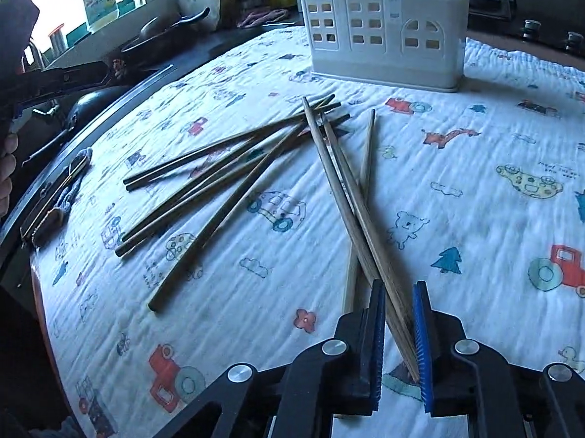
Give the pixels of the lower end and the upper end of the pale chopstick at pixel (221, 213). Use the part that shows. (151, 310) and (304, 123)
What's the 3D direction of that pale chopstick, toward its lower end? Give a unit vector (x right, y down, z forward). [-0.55, 0.73, -0.41]
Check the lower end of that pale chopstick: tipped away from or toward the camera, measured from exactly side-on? toward the camera
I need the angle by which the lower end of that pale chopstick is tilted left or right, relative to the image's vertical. left by 39 deg
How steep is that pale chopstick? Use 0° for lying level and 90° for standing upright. 2 deg
